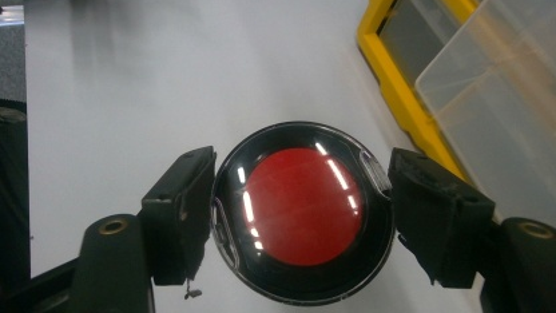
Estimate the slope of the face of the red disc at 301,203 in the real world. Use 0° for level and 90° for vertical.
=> 7°
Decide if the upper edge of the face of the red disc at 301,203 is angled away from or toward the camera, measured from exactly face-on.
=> away
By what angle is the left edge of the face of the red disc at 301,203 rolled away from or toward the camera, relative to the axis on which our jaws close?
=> 0°
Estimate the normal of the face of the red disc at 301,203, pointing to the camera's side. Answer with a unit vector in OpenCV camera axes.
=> [0.02, -0.42, -0.91]
